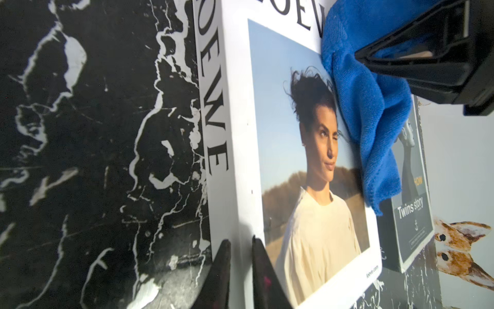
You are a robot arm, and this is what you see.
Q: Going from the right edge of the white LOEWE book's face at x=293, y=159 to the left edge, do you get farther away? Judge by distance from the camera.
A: nope
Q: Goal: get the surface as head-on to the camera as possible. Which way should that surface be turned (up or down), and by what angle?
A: turn it down by 7 degrees
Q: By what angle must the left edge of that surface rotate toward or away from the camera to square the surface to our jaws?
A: turn it away from the camera by 33 degrees
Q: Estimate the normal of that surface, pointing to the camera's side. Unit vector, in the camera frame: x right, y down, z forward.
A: (0.56, -0.09, -0.82)
